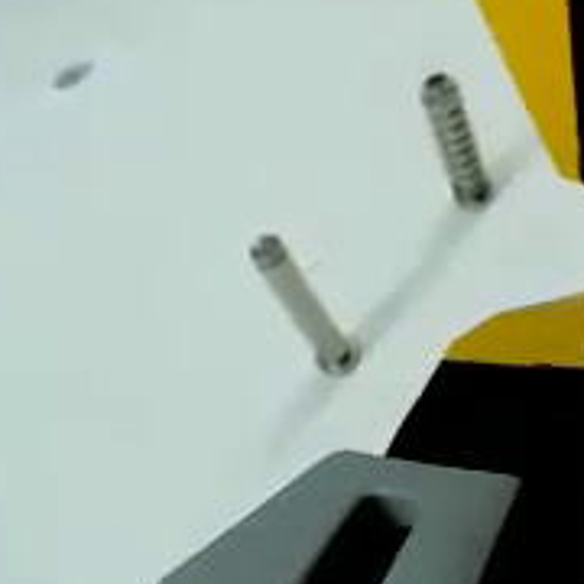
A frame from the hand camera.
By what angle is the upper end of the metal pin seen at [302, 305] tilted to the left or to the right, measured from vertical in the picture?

35° left

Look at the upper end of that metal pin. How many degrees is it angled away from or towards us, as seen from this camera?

45° towards

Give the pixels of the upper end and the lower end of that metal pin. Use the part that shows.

[258, 238] and [350, 370]

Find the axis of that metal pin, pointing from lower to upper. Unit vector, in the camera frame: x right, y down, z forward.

(-0.40, -0.61, -0.69)

